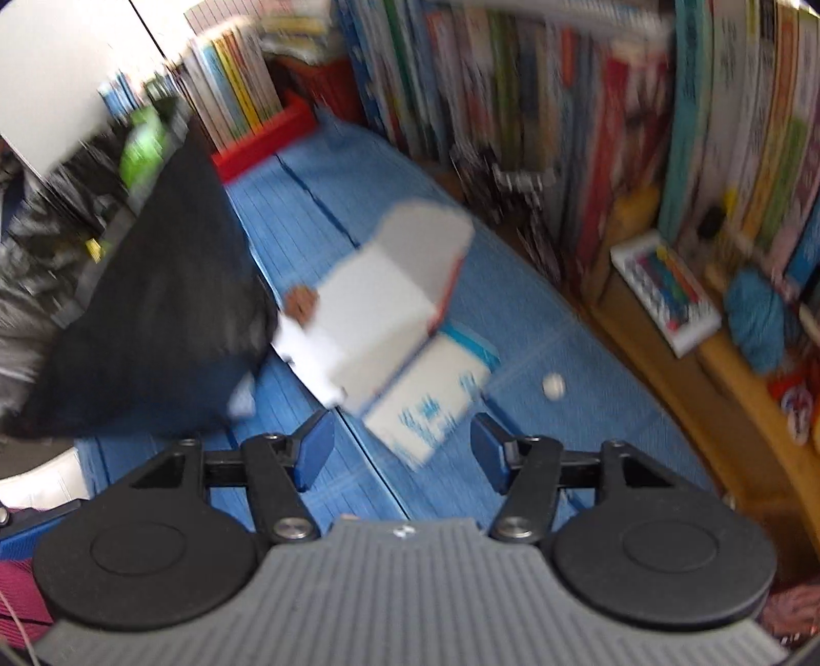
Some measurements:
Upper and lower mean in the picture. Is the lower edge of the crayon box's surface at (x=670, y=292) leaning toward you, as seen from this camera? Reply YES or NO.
YES
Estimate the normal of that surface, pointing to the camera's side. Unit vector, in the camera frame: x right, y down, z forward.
(-0.19, -0.42, -0.89)
